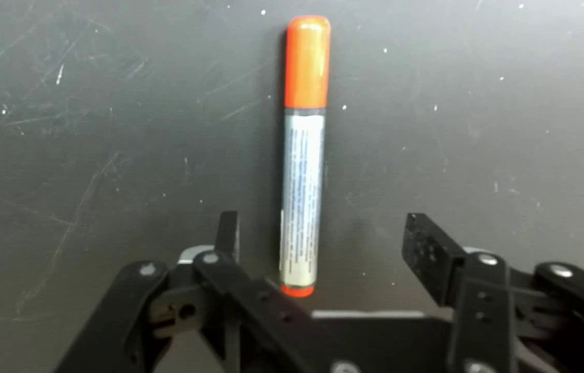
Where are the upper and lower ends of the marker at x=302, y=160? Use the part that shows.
x=310, y=15 and x=296, y=296
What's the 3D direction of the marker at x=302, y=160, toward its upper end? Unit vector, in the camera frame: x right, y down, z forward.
x=0.04, y=-0.95, z=-0.30
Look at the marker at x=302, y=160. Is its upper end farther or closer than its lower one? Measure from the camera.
Closer
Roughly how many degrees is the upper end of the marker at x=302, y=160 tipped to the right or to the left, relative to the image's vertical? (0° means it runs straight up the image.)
Right by 3 degrees
